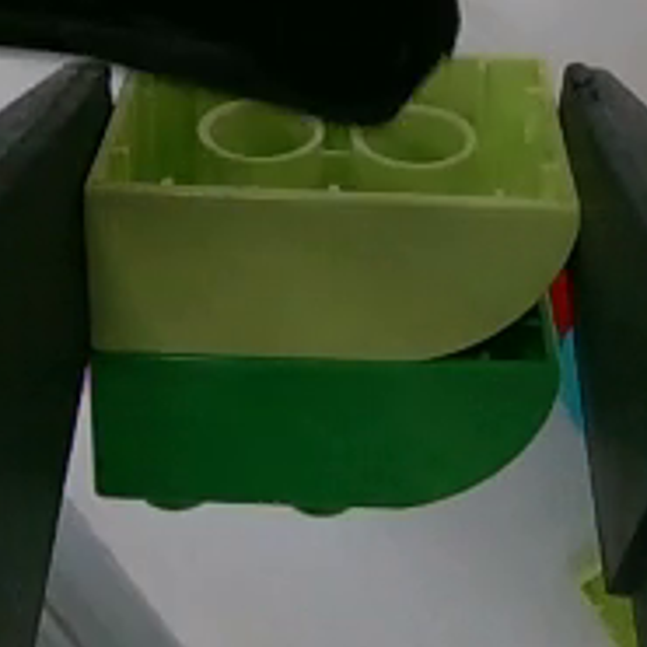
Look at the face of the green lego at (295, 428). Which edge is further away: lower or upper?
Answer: the lower edge
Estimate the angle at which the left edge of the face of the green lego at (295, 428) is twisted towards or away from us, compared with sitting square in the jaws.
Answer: towards us by 1°
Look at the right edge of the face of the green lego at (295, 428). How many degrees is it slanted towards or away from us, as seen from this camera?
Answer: towards us by 4°
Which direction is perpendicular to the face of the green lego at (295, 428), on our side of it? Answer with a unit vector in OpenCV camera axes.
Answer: [-0.03, 0.63, -0.78]
